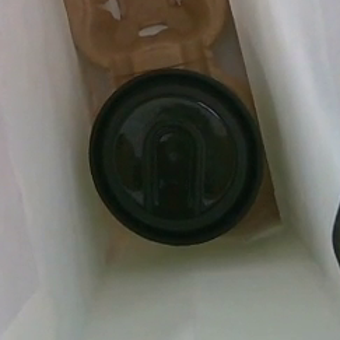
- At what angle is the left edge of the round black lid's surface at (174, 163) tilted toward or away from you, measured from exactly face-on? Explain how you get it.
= Normal (right, down, forward): [-0.02, 0.08, -1.00]
Result: 1 degree away from me.
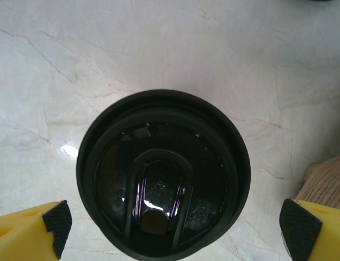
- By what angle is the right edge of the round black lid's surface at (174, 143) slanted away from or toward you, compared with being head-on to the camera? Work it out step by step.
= Normal (right, down, forward): [-0.06, 0.15, -0.99]
Result: 2 degrees toward me.
